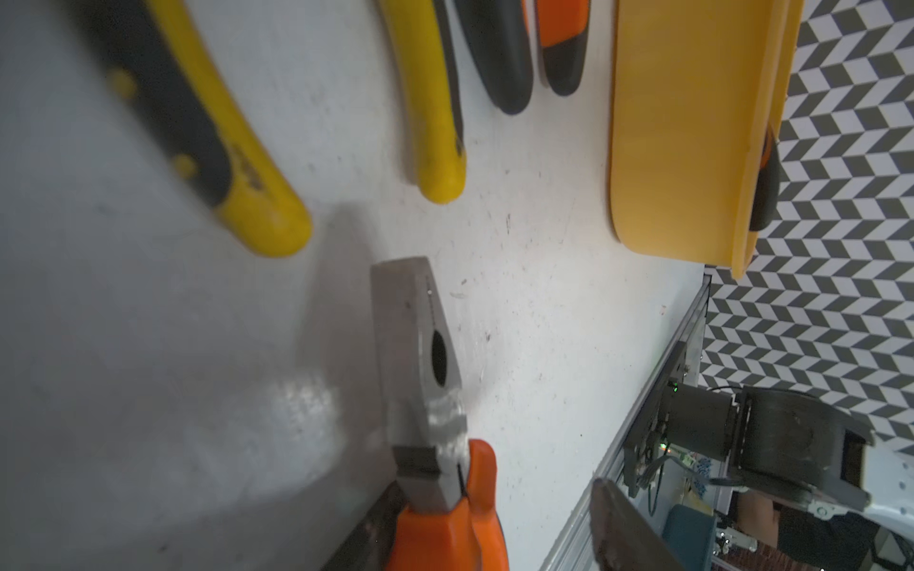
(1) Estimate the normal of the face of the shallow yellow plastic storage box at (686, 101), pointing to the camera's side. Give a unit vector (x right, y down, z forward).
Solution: x=-0.80, y=0.17, z=-0.57
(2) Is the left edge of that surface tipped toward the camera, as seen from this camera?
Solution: No.
